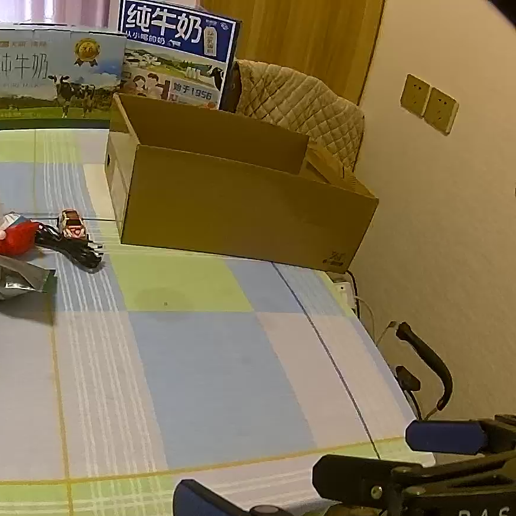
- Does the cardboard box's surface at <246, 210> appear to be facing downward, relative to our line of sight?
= yes
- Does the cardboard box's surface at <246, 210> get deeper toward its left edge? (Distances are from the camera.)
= no
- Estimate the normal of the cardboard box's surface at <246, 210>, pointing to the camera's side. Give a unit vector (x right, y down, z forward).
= x=0.33, y=0.61, z=-0.72
